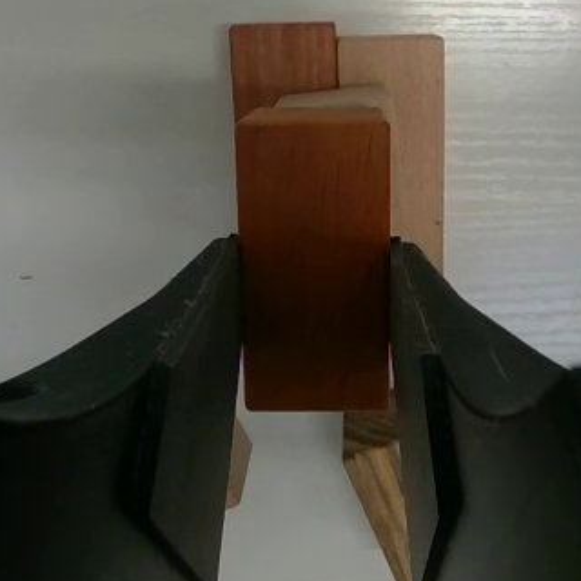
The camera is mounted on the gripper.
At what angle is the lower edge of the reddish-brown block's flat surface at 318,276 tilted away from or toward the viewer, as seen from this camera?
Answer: Away from the viewer by 20°
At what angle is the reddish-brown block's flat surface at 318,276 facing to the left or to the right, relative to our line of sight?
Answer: To the left by 4°
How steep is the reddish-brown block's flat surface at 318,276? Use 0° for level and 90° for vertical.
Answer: 2°
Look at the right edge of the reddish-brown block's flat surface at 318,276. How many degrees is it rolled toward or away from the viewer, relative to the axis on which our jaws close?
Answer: Toward the viewer by 1°
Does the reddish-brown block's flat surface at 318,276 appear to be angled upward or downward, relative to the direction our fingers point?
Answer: Upward
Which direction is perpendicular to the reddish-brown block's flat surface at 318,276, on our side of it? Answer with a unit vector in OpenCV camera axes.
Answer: (-0.10, 0.36, -0.93)
